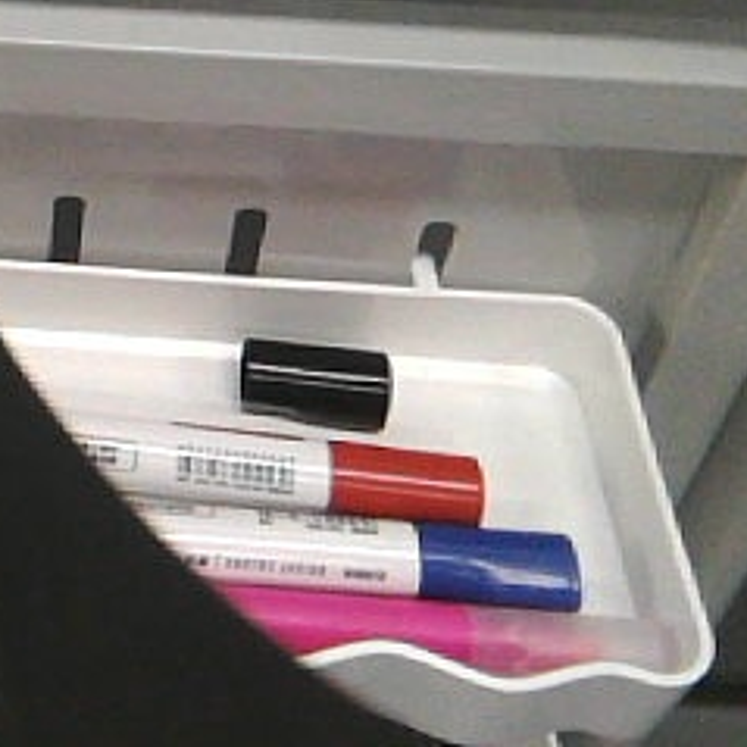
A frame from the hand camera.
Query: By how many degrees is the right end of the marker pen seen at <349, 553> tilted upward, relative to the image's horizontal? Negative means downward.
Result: -6
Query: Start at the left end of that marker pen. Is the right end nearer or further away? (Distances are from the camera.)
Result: further away
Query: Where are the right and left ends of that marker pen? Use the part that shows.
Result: <578, 576> and <138, 532>
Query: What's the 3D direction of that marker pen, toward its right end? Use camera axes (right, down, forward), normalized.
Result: [0.97, 0.05, 0.22]
